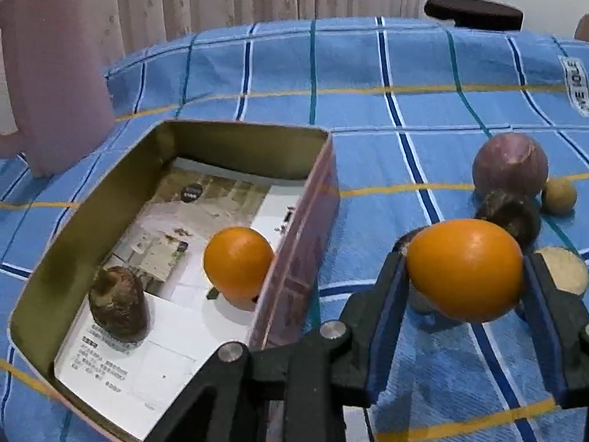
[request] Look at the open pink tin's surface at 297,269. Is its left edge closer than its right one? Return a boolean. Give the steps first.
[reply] Normal (right, down, forward): x=0.93, y=0.07, z=-0.37
Result: true
